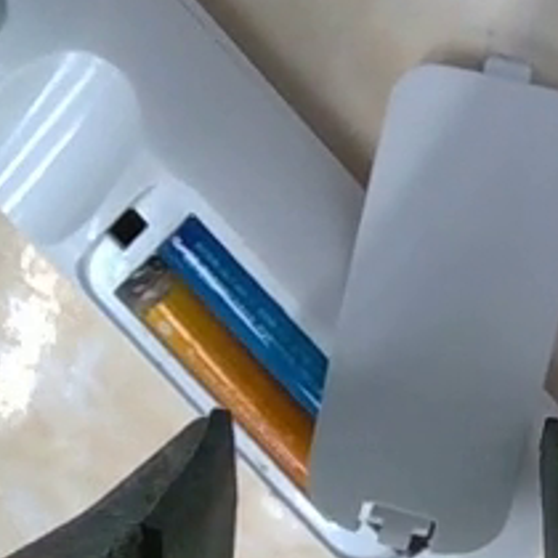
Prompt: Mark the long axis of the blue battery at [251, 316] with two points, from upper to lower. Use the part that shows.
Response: [171, 233] and [329, 399]

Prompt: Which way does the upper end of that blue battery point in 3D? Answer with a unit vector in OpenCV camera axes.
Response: x=-0.68, y=-0.73, z=-0.03

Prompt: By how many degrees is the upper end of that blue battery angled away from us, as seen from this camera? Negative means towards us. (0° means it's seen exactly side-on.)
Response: -2

